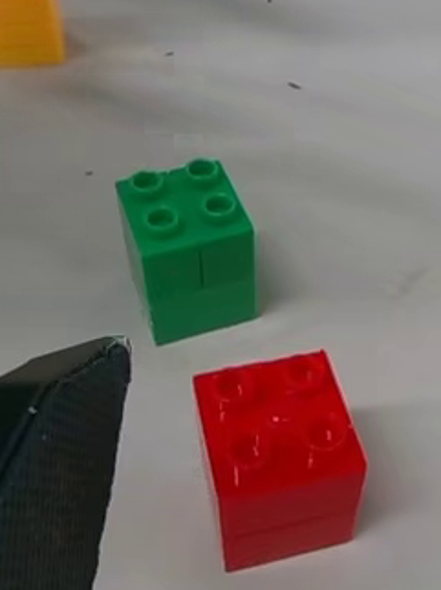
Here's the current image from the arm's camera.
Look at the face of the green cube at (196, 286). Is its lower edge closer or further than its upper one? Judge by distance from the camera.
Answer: further
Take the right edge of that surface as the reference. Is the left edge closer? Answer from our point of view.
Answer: yes
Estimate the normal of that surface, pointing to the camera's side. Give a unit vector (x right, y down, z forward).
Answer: x=0.29, y=0.69, z=-0.67
